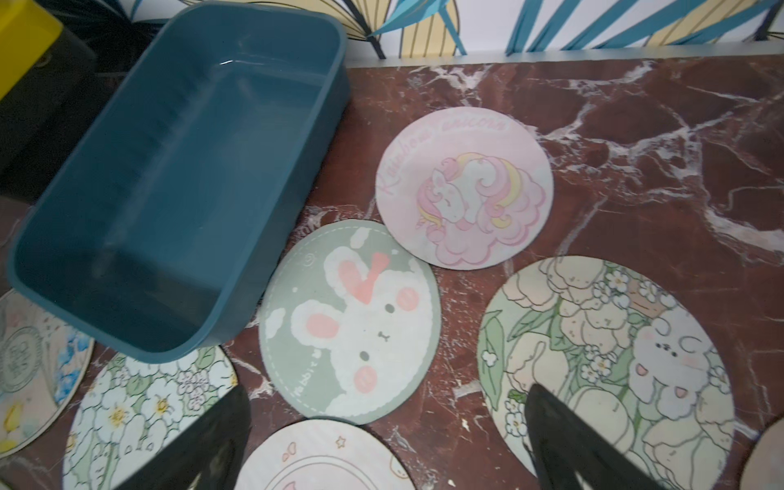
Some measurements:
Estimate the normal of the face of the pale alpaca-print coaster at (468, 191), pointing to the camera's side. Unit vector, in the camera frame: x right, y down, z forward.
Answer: (-0.11, -0.31, -0.94)
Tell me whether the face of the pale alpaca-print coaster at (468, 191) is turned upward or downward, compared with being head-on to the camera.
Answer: up
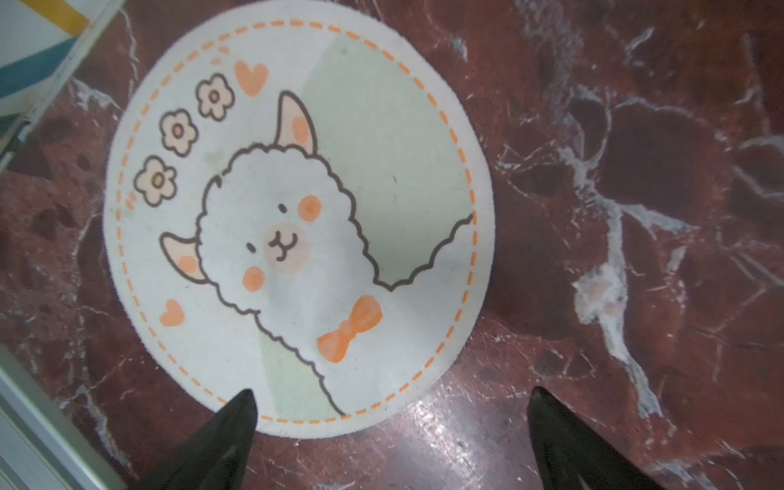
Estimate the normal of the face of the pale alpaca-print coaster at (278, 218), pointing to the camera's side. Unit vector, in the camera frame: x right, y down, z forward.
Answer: (-0.10, 0.14, -0.99)
